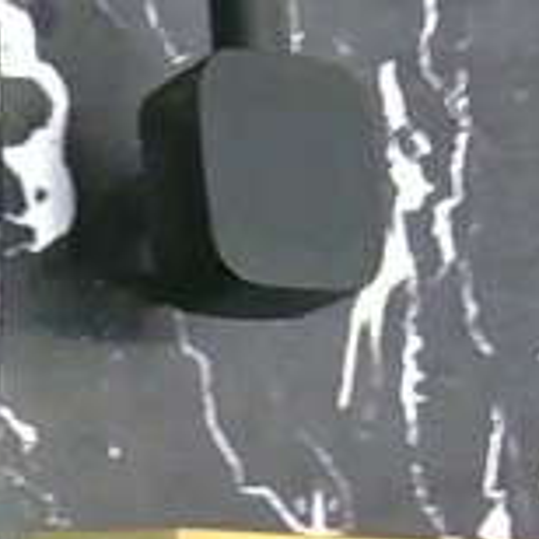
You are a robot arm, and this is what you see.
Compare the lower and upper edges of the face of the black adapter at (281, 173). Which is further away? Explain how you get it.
Normal (right, down, forward): [0.72, -0.21, -0.66]
Result: upper
